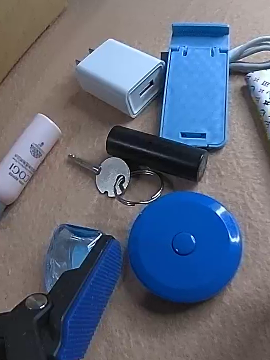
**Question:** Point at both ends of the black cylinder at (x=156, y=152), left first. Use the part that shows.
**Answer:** (x=107, y=137) and (x=205, y=168)

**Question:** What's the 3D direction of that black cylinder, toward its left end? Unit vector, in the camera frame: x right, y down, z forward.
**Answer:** (-0.87, -0.31, 0.38)

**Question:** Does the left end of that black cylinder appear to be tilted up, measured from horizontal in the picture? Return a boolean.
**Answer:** True

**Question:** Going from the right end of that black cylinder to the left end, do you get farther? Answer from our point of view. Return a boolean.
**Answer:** True

